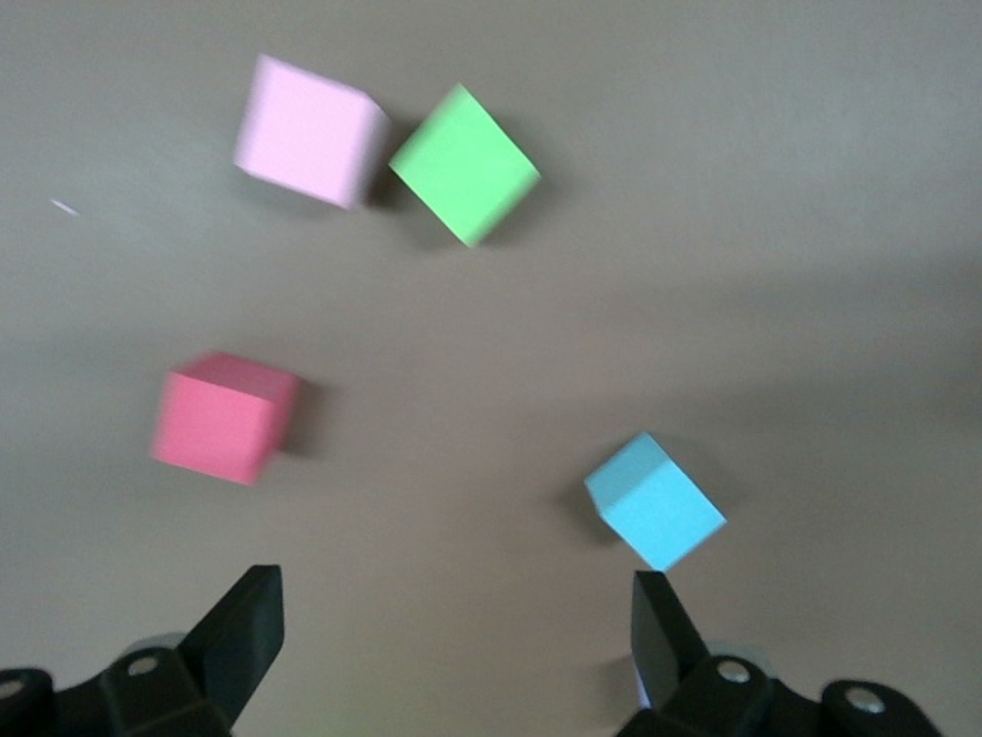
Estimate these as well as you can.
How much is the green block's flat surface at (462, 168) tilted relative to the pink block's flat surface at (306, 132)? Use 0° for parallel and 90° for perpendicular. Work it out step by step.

Normal (right, down, forward): (0.02, 0.21, -0.98)
Other normal: (0.03, 0.21, -0.98)
Result: 0°.

